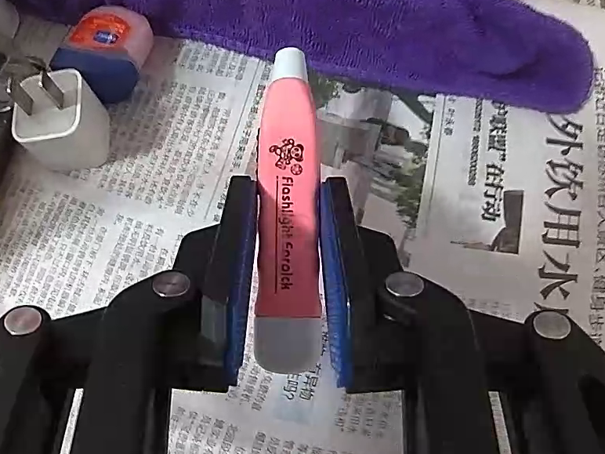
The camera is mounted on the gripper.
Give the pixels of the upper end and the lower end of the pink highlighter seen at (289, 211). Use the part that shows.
(289, 48) and (289, 373)
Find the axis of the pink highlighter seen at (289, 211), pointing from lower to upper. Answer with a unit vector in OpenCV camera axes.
[-0.01, -0.96, 0.28]
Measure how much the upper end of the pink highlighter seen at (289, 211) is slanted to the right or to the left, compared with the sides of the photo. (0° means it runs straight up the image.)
0°
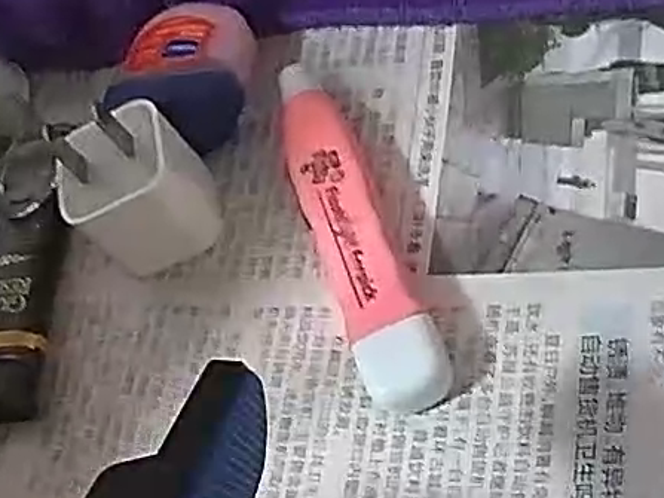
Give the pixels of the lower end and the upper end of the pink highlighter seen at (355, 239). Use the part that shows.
(421, 412) and (293, 64)
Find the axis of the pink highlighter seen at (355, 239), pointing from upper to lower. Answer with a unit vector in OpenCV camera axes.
[0.27, 0.79, -0.55]
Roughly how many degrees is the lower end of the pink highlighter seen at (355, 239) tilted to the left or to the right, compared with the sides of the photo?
20° right
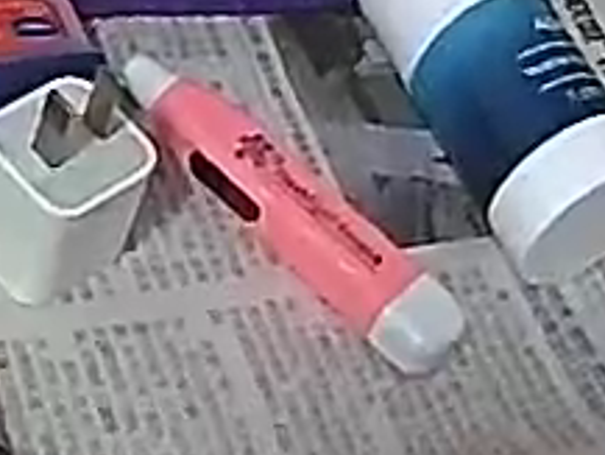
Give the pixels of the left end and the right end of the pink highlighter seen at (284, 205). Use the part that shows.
(119, 52) and (444, 360)
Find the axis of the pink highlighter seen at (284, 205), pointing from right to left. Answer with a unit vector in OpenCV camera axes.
[-0.72, -0.65, 0.25]
